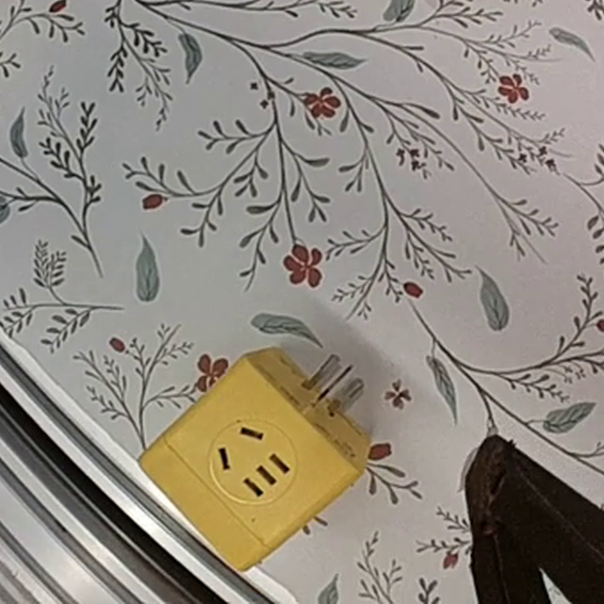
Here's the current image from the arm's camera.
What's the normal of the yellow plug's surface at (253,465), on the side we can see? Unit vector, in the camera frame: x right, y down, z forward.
[-0.14, -0.05, -0.99]
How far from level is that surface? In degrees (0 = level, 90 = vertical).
2°
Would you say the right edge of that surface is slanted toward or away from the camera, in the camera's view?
Toward
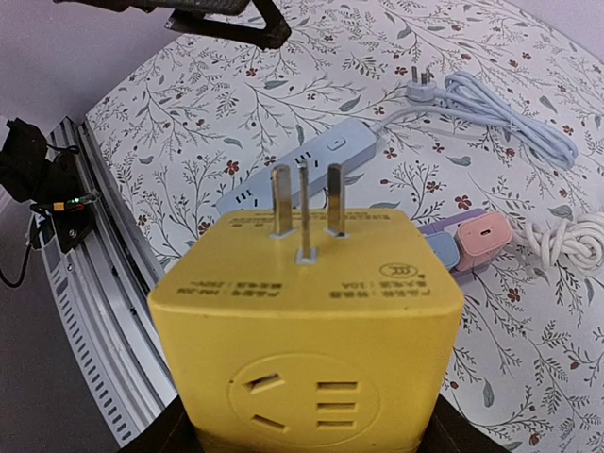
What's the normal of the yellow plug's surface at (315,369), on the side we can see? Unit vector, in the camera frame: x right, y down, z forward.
[-0.06, 0.33, -0.94]
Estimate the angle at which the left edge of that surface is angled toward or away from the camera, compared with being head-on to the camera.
Away by 2°
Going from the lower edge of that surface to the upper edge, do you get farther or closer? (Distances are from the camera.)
Closer
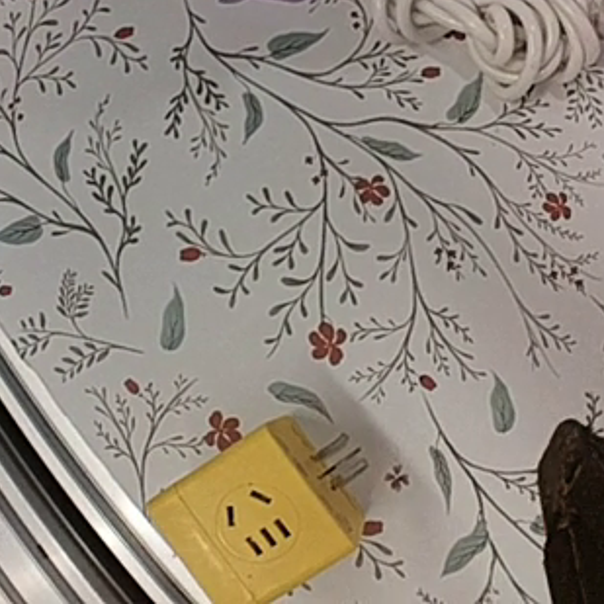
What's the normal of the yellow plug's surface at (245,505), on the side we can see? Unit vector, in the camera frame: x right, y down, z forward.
[-0.12, -0.12, -0.99]
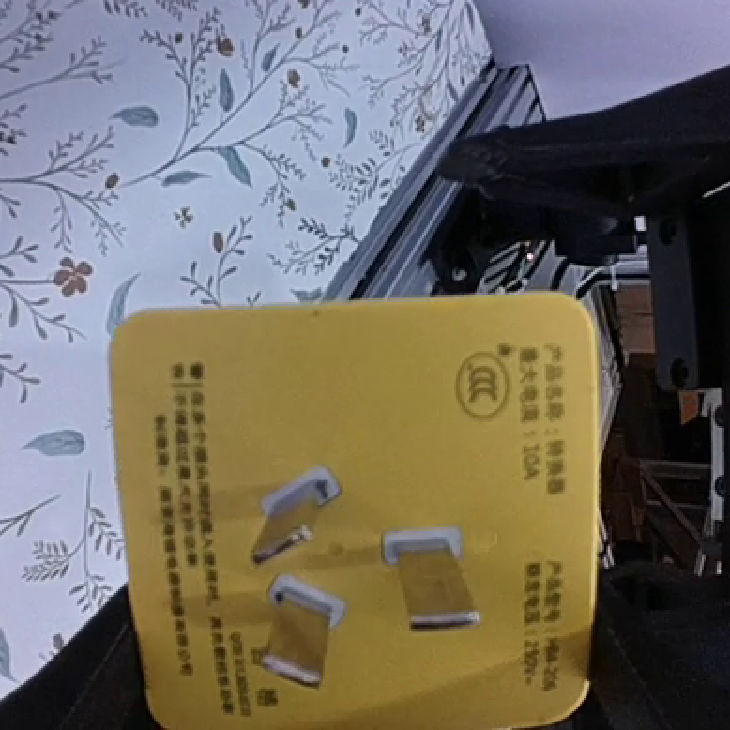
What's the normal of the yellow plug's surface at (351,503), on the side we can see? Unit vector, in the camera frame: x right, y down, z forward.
[0.03, 0.07, -1.00]
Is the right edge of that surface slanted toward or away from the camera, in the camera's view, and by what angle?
Away by 1°
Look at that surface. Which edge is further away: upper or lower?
Lower
